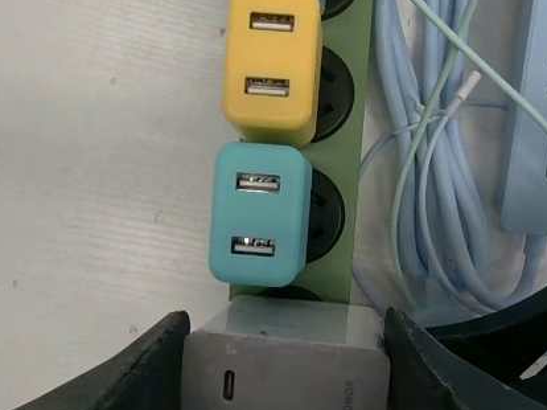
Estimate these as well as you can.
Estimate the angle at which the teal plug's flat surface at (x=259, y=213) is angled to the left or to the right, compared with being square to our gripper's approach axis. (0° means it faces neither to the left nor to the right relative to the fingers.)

to the right by 1 degree

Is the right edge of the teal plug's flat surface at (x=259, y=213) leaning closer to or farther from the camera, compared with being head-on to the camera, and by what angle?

closer to the camera by 5 degrees

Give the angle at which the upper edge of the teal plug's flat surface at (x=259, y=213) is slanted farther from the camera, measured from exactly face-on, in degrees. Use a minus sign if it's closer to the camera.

-1

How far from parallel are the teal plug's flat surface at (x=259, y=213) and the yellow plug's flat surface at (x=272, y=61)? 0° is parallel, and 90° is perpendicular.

4 degrees

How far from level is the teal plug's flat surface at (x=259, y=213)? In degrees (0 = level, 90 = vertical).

11 degrees

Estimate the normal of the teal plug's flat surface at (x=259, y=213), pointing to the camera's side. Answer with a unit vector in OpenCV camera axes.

(-0.06, 0.00, -1.00)

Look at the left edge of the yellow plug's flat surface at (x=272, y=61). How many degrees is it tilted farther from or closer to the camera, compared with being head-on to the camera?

farther from the camera by 5 degrees

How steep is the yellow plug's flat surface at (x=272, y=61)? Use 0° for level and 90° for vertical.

9 degrees

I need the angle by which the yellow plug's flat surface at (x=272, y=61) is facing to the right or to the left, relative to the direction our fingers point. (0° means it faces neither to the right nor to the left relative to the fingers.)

to the left by 2 degrees

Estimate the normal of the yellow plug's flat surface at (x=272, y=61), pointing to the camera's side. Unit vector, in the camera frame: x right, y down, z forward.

(-0.09, 0.05, -0.99)

